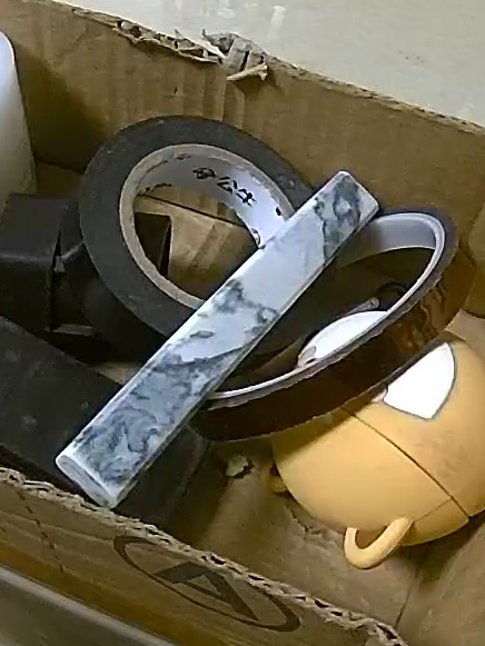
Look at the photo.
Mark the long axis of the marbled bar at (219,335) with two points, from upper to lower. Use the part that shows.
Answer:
(363,186) and (80,490)
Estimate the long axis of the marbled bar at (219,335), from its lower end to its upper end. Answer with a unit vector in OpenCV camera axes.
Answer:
(0.56, -0.60, 0.57)
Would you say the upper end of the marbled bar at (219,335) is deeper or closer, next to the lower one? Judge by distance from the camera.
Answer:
deeper
